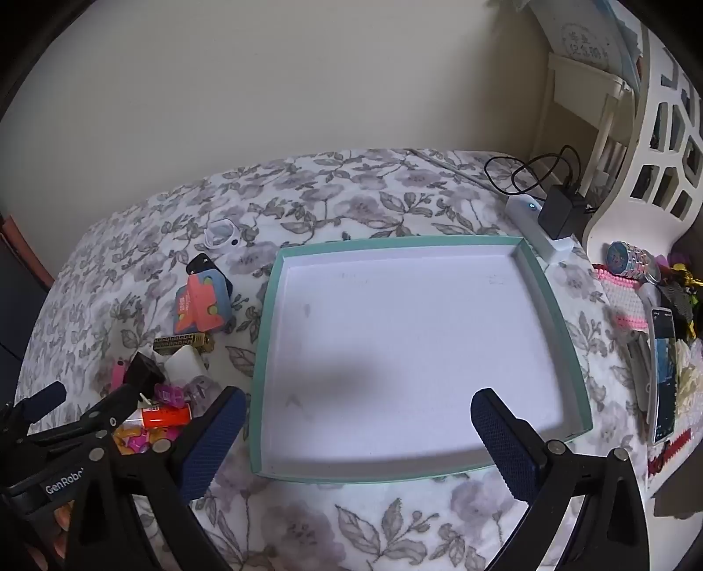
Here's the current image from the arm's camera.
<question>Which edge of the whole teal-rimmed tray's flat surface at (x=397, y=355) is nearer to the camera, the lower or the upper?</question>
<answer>lower</answer>
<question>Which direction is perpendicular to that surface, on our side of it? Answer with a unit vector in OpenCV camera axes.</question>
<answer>[-0.10, -0.60, -0.79]</answer>
